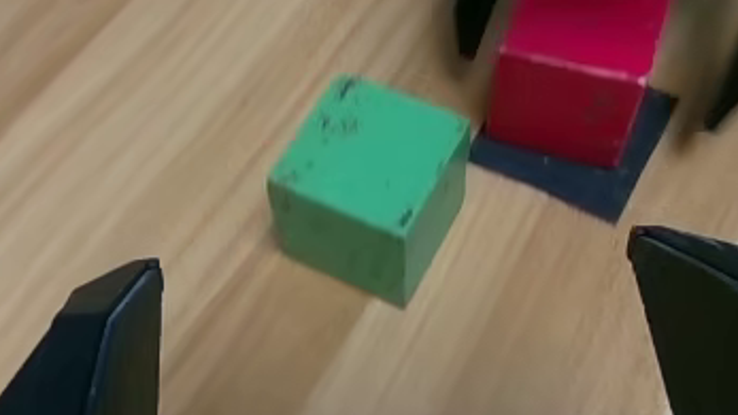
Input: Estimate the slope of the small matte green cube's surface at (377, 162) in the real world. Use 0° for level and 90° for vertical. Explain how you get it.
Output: Normal (right, down, forward): x=0.00, y=-0.50, z=-0.86
Up: x=-0.01, y=-0.54, z=-0.84
Result: 2 degrees.
